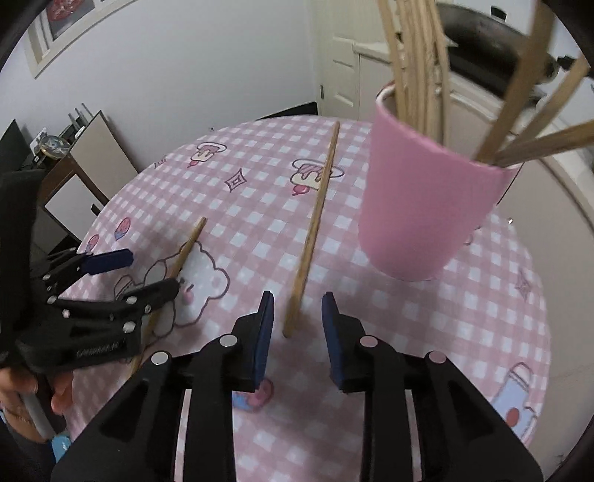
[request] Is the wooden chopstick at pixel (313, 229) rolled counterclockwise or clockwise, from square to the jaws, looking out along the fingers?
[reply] Clockwise
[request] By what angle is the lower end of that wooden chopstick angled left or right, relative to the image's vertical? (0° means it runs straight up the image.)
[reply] 14° left
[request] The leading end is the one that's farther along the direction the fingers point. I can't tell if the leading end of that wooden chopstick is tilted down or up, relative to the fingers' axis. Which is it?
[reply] Up
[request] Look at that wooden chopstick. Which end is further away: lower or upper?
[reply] Upper
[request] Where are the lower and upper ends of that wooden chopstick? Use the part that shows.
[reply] (285, 337) and (338, 122)
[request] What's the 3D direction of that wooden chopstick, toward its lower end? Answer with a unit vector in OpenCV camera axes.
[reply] x=-0.24, y=0.84, z=-0.48
